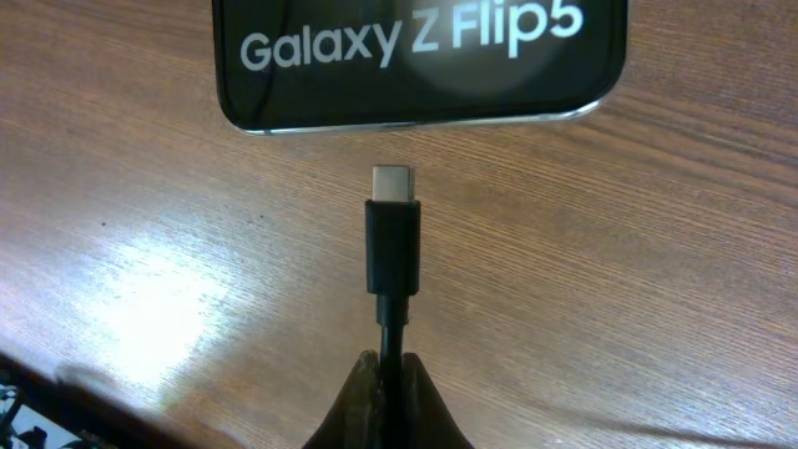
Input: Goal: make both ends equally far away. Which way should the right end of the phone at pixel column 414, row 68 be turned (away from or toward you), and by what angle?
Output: turn it 8° away from me
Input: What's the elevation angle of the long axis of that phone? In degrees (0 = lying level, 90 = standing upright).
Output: 6°
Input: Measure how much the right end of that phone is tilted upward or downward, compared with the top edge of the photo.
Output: 2° upward
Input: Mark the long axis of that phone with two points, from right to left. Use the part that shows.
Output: column 624, row 61 and column 215, row 77
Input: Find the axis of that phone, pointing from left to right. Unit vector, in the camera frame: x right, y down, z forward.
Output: [0.99, 0.02, -0.15]
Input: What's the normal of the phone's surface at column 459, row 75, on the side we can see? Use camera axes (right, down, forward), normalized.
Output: [-0.15, 0.26, -0.95]
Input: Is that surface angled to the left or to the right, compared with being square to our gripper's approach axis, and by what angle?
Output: 9° to the left
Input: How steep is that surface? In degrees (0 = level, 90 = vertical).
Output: 14°
